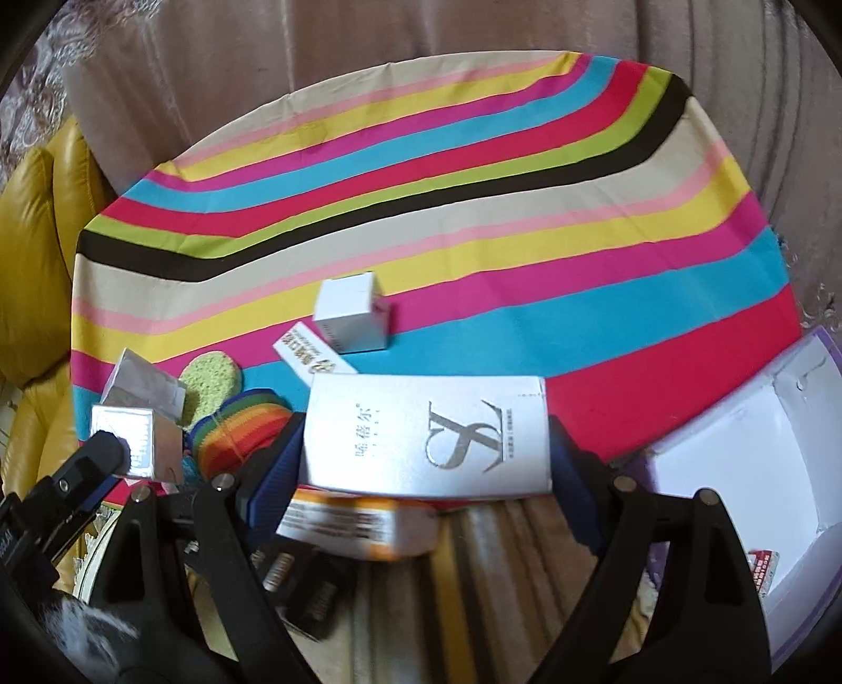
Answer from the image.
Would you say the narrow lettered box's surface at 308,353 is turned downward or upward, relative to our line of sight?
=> up
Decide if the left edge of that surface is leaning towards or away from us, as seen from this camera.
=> away
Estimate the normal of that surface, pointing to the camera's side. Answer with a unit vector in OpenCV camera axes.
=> [-0.22, -0.56, -0.80]
